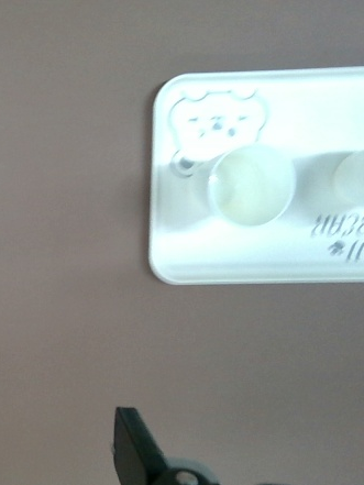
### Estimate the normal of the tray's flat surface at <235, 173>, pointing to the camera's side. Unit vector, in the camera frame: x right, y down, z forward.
[0.32, 0.12, -0.94]

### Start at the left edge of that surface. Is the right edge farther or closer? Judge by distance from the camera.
Farther.

